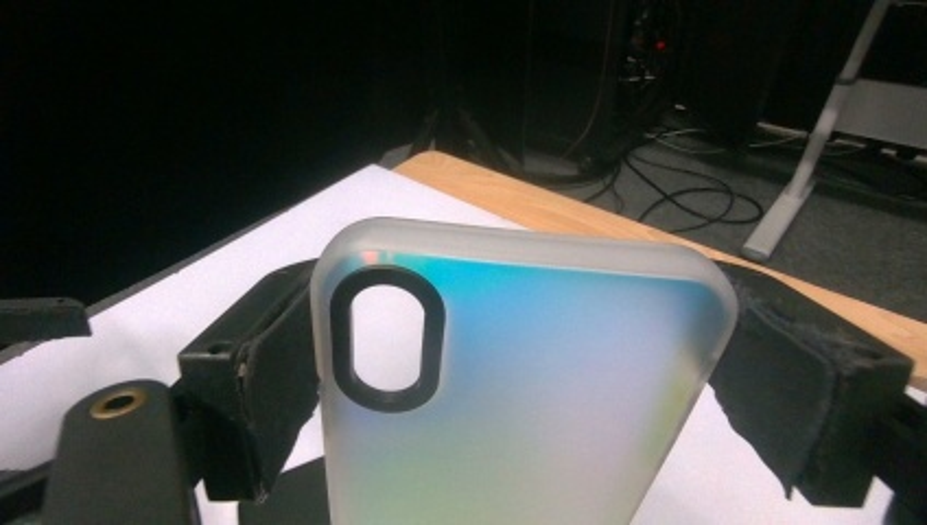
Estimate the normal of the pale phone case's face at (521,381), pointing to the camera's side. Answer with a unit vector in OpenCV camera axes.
(-0.01, 0.45, -0.89)
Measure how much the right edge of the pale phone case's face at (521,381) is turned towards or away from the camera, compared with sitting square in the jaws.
1 deg towards
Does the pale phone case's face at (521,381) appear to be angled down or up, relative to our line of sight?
down
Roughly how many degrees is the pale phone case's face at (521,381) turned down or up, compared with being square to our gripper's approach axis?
8 deg down
